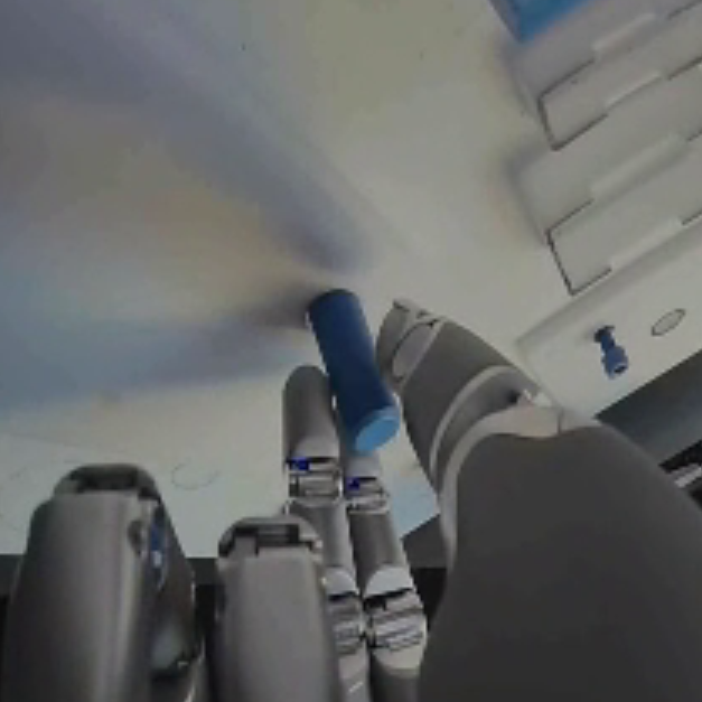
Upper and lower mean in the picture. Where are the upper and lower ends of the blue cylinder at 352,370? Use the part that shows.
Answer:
330,292 and 375,448
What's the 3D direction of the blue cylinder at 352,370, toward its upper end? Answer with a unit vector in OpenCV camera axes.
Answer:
x=-0.30, y=-0.82, z=0.48
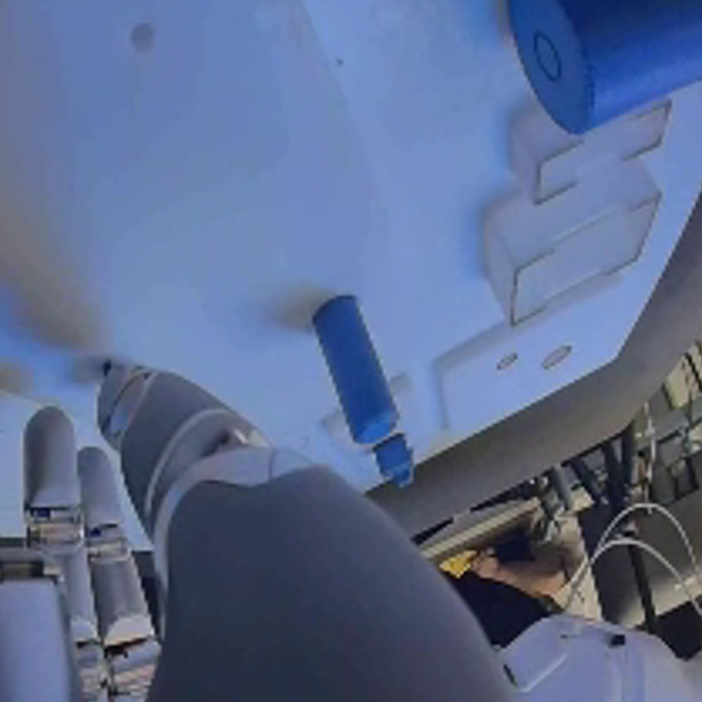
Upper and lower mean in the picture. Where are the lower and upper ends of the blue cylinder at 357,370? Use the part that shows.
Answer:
382,439 and 330,301
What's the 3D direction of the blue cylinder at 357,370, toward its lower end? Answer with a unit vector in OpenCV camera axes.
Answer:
x=0.38, y=0.79, z=-0.48
